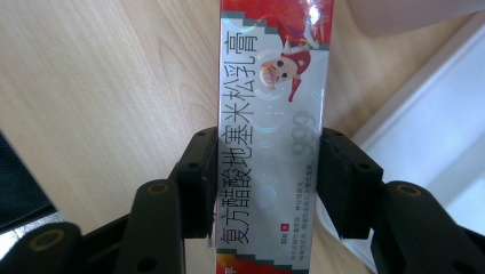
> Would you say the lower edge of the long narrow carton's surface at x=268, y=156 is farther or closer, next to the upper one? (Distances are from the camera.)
farther
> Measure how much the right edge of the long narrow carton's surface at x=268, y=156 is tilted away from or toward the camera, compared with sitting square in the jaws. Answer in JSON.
{"direction": "toward", "degrees": 1}
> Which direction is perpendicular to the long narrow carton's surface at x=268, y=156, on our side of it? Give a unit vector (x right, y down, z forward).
x=0.00, y=0.12, z=-0.99
